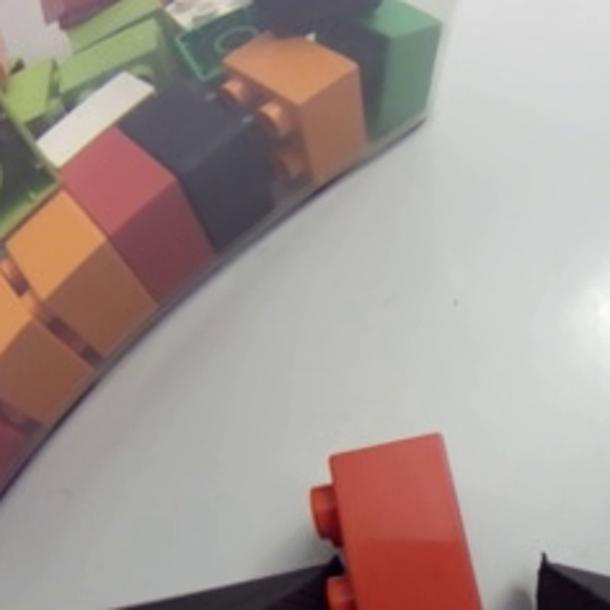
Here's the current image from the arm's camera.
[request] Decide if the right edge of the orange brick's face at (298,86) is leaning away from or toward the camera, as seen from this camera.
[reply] away
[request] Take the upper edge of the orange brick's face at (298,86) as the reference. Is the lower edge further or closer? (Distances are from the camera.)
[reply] further
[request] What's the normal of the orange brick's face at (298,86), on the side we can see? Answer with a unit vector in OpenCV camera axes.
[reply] [0.62, 0.63, -0.47]
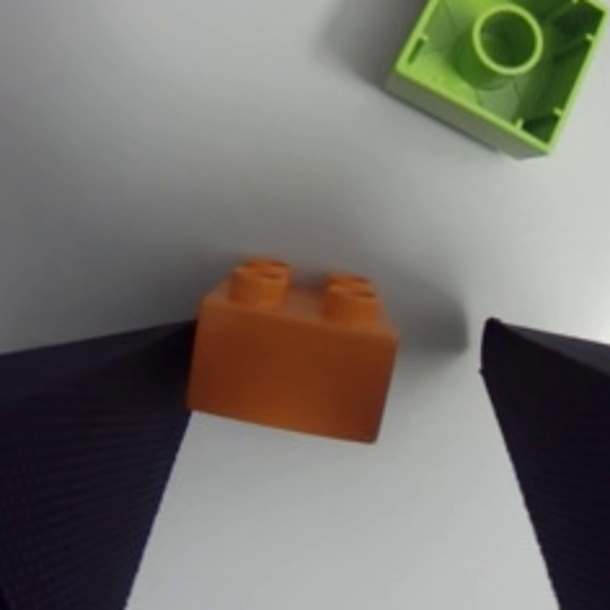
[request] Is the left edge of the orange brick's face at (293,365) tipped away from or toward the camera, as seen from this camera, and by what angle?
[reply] away by 4 degrees
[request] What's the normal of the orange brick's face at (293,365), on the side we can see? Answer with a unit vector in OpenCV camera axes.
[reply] [-0.05, 0.20, -0.98]
